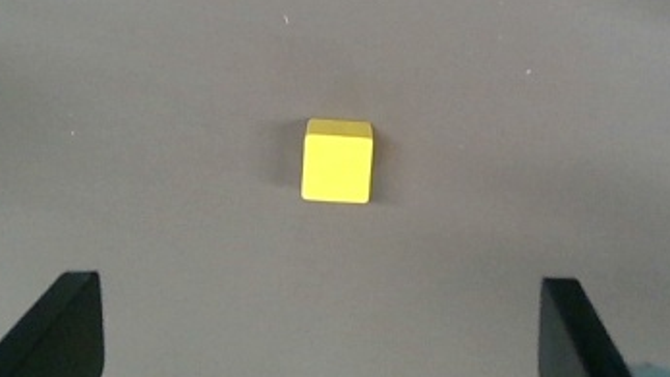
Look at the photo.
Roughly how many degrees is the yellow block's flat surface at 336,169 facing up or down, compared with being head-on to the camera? down by 17 degrees
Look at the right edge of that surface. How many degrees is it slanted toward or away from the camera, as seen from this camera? toward by 4 degrees
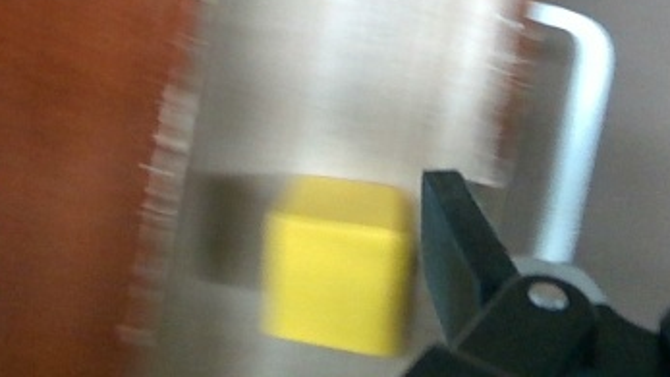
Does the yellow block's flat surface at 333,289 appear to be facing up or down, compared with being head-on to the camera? down
